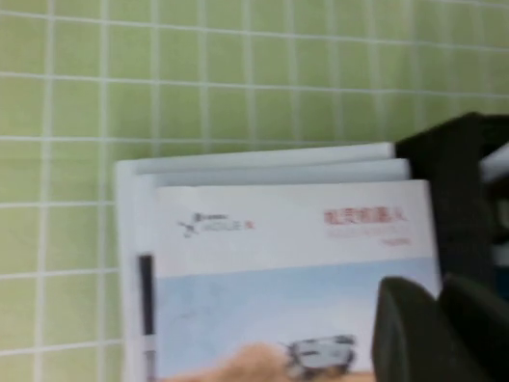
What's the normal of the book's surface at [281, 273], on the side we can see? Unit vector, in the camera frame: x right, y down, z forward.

(0.38, -0.21, -0.90)

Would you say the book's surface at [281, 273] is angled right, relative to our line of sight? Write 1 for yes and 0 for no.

1

